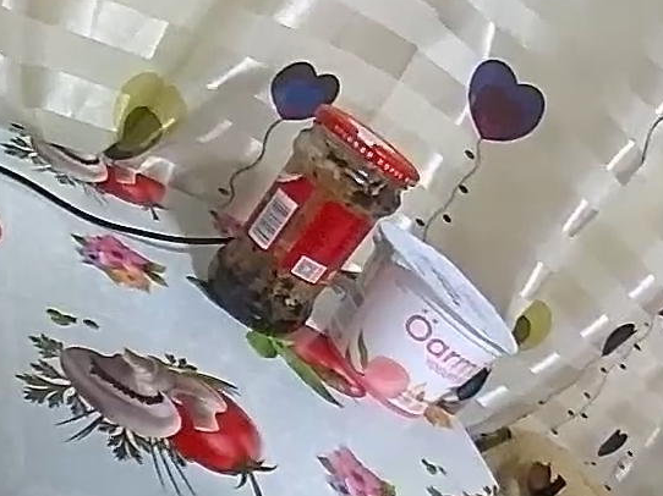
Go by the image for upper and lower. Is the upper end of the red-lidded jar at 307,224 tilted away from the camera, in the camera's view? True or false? false
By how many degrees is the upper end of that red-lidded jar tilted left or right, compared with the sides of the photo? 36° right
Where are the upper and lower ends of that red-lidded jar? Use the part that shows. 374,131 and 239,318
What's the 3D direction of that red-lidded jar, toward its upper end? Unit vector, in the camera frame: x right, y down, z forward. [0.58, -0.77, -0.25]
